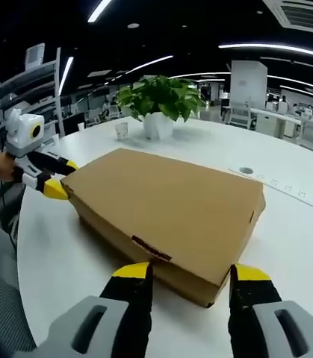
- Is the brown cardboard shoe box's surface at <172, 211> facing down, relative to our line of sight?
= no
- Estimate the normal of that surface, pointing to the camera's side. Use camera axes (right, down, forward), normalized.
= [-0.13, -0.85, -0.51]
